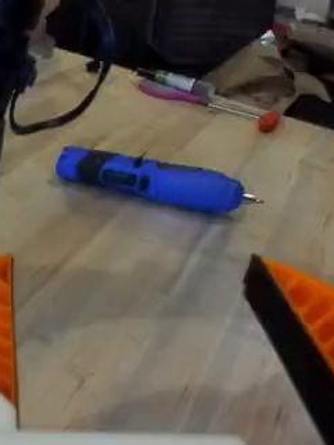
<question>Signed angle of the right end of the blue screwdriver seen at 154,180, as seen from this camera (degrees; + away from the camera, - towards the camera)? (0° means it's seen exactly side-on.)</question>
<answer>1</answer>
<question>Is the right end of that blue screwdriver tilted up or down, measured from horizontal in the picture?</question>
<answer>Down.</answer>
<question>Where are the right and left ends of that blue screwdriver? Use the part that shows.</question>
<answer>261,204 and 57,159</answer>
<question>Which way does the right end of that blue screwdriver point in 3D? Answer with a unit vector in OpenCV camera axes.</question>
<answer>[0.97, 0.25, 0.05]</answer>
